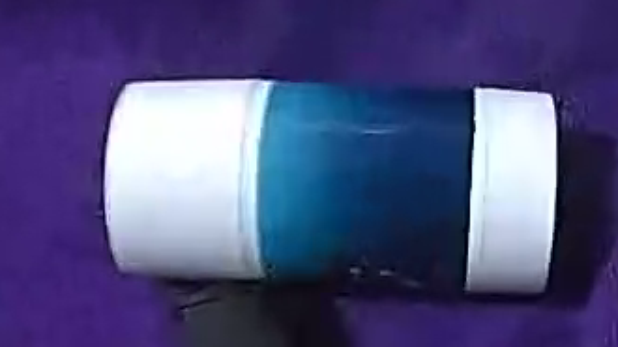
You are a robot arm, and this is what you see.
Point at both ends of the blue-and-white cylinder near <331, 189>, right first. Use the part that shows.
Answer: <561, 205> and <101, 180>
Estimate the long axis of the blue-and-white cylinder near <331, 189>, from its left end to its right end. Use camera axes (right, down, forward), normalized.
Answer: (0.99, 0.05, -0.12)
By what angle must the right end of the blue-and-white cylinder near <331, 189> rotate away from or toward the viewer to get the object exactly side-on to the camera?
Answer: turn it 6 degrees away from the viewer
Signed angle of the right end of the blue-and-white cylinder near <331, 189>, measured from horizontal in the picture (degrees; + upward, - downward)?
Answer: -3
